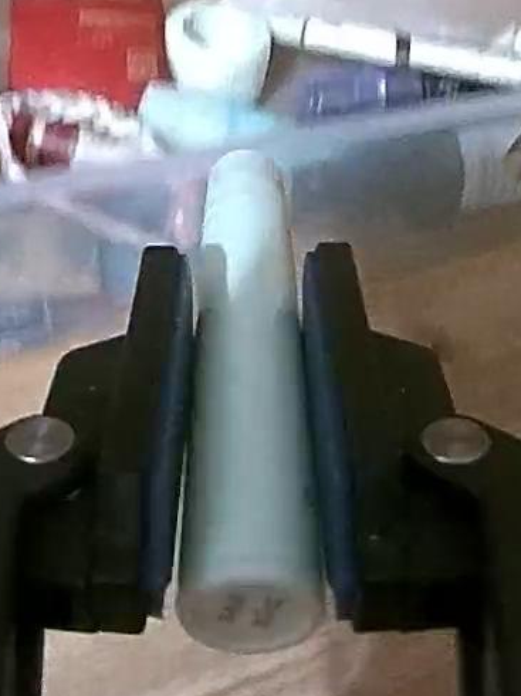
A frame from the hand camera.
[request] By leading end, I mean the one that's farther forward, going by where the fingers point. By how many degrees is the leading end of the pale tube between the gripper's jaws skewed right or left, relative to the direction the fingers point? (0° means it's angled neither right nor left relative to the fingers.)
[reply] 0°.
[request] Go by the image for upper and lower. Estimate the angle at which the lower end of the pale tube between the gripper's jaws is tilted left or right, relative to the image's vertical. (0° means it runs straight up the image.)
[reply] 1° right.
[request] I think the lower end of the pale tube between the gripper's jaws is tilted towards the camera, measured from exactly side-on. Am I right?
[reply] Yes.
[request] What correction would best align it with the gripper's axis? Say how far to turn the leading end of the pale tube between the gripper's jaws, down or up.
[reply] Turn it 8° down.
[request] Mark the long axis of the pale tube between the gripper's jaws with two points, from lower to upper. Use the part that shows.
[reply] column 253, row 652 and column 243, row 151
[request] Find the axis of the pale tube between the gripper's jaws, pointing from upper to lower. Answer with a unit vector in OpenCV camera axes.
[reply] x=0.03, y=0.67, z=-0.74
